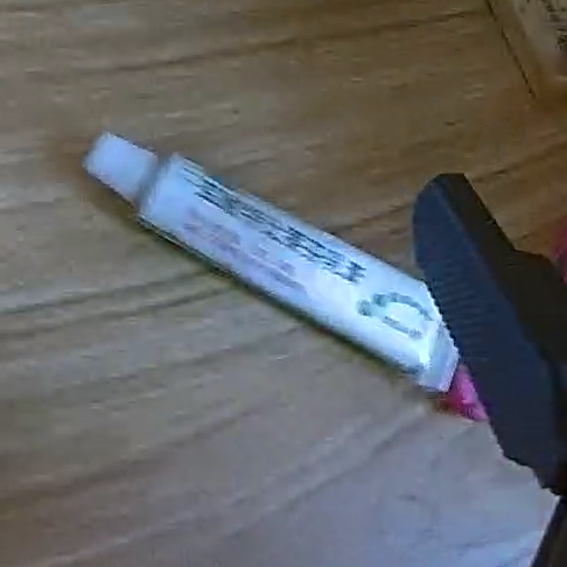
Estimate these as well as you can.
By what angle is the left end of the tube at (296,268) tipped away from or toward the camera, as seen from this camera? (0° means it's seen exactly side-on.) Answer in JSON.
{"direction": "toward", "degrees": 16}
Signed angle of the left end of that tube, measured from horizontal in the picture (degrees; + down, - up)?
-31
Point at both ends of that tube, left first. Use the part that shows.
(95,142) and (502,382)
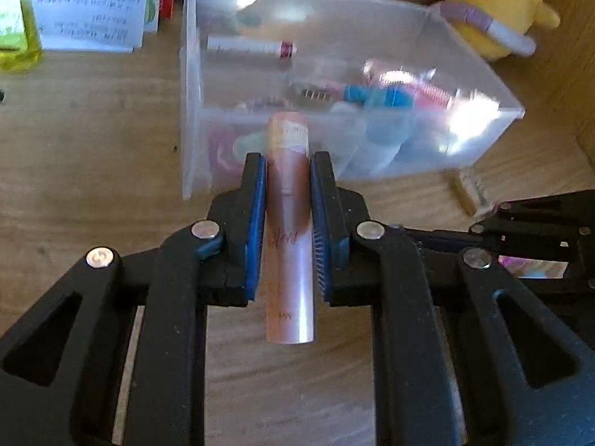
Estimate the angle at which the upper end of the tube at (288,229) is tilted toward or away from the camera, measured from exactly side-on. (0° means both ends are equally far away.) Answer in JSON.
{"direction": "away", "degrees": 7}
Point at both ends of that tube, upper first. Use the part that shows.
(285,112) and (292,343)
